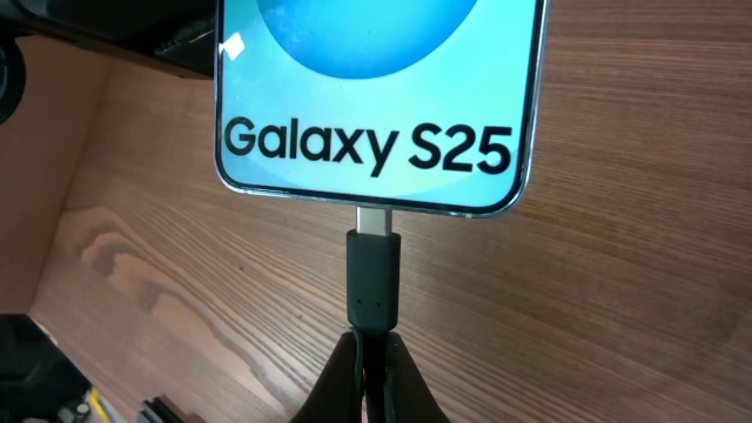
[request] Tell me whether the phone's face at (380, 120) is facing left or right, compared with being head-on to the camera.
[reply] Left
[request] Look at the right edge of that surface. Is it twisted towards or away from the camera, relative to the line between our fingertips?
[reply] Towards
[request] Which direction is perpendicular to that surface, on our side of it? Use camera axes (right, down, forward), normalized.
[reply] (-0.30, 0.08, -0.95)
